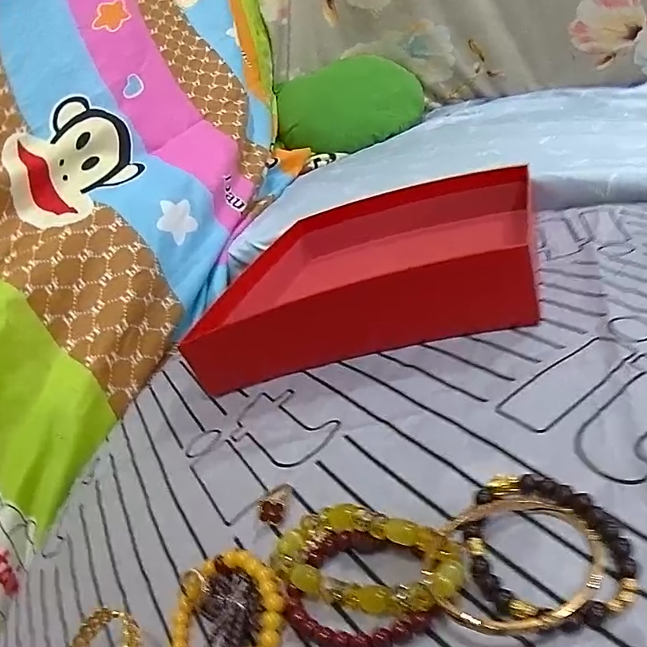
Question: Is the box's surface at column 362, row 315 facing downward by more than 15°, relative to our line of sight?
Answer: yes

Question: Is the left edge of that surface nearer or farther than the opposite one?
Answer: farther

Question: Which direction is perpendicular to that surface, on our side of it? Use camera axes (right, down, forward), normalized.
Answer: x=-0.28, y=0.53, z=-0.80

